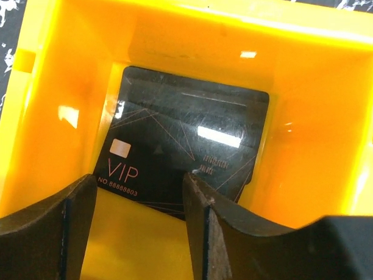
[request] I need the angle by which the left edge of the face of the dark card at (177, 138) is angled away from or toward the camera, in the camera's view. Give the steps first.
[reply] Normal (right, down, forward): x=0.03, y=-0.01, z=-1.00
Result: 0°.
